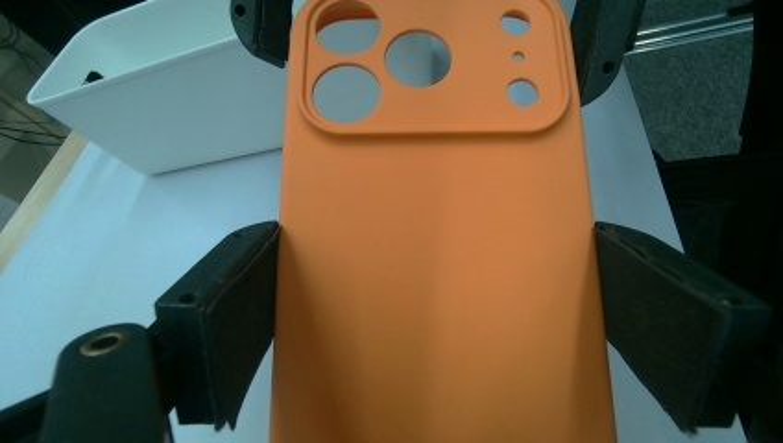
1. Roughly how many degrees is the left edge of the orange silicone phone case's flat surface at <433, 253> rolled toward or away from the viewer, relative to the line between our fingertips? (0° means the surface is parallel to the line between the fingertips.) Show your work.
Normal (right, down, forward): [0.00, -0.20, -0.98]
Line between the fingertips: [1.00, 0.01, 0.00]
Result: 0 degrees
